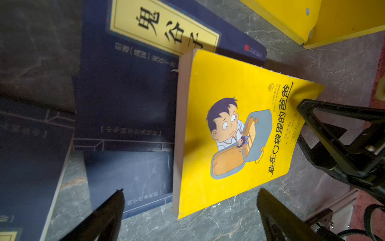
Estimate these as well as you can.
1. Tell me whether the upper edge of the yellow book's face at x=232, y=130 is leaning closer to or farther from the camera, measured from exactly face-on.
Closer.
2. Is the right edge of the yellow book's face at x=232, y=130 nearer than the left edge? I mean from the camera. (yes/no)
No.
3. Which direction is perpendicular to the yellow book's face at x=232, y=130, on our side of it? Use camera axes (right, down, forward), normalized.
[0.47, 0.24, -0.85]
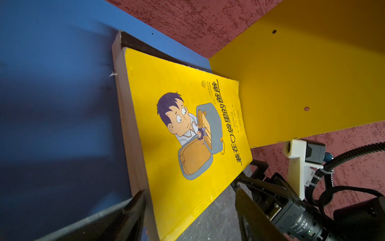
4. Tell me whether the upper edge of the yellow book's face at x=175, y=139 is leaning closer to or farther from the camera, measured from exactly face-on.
Farther.
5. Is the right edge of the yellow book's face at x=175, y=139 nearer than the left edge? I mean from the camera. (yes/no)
No.
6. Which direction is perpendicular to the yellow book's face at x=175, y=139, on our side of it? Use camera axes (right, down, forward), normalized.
[0.73, -0.27, -0.63]
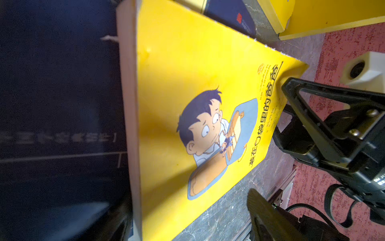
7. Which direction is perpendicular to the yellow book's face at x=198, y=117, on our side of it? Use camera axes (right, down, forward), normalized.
[0.64, 0.33, -0.69]
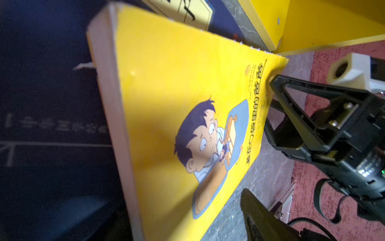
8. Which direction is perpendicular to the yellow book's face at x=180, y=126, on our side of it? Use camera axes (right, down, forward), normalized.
[0.73, 0.24, -0.64]
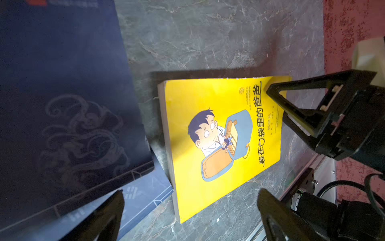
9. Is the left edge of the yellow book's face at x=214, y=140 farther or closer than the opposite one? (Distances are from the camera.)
Closer.
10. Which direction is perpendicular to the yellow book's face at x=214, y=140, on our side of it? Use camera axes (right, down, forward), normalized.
[0.51, 0.14, -0.85]
